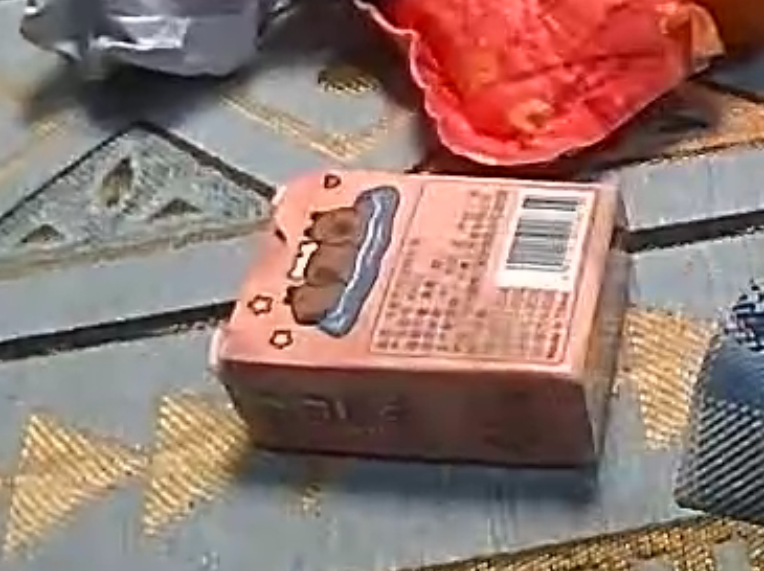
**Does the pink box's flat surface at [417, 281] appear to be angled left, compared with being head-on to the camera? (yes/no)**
yes

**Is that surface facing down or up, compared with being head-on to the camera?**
up

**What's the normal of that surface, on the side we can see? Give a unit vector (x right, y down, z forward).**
[-0.22, -0.69, -0.69]

